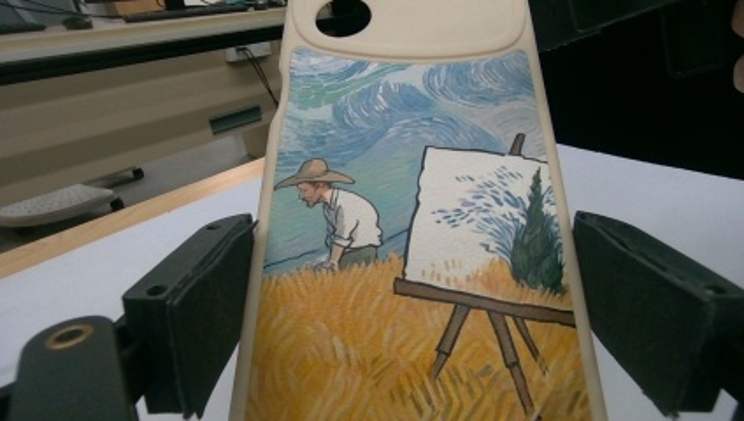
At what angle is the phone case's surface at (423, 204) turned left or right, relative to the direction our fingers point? left by 2 degrees
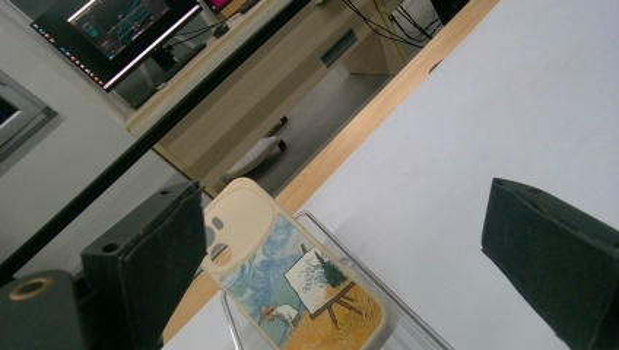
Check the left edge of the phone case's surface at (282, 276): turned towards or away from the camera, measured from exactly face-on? away from the camera
